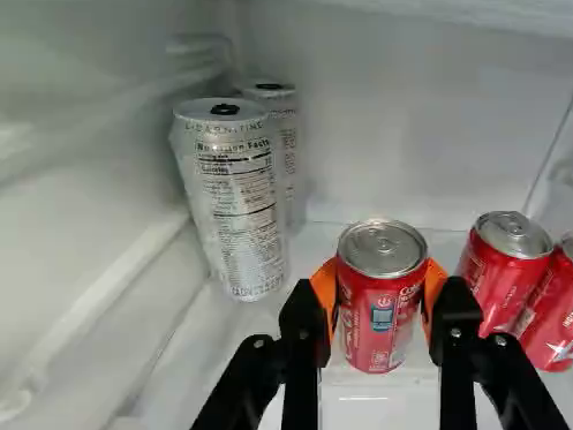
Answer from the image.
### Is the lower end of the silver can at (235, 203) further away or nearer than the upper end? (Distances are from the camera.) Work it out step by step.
Ends: lower (255, 300); upper (215, 98)
Axis, upper to lower (right, down, forward): (0.06, 0.84, 0.54)
Result: further away

